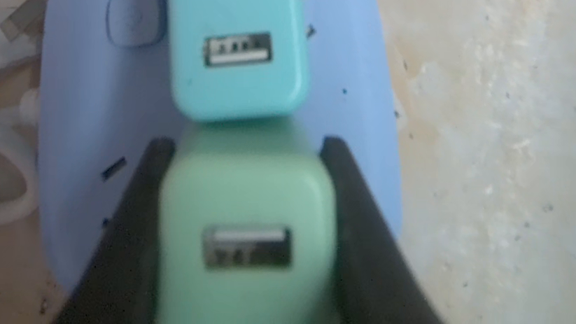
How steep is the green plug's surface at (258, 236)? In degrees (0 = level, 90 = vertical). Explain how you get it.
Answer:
Normal (right, down, forward): (0.08, 0.32, -0.95)
Up: (-0.02, 0.23, -0.97)
Result: 7°
